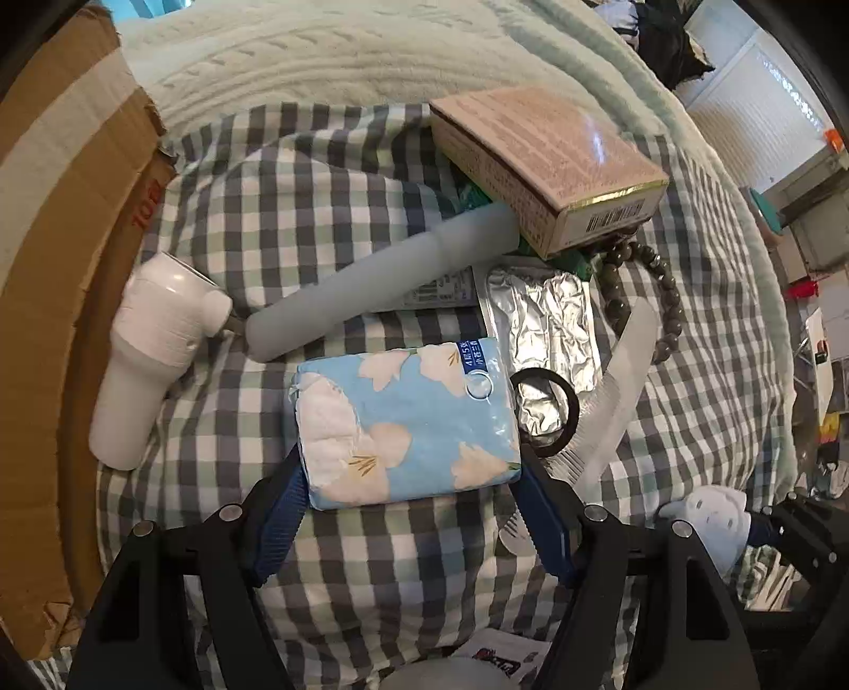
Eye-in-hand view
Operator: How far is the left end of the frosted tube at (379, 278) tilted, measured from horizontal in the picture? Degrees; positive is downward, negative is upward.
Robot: 26
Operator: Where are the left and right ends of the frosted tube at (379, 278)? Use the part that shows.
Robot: (247, 350) and (516, 219)
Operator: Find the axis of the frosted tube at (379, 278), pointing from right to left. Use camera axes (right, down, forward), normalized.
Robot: x=-0.90, y=0.43, z=-0.03
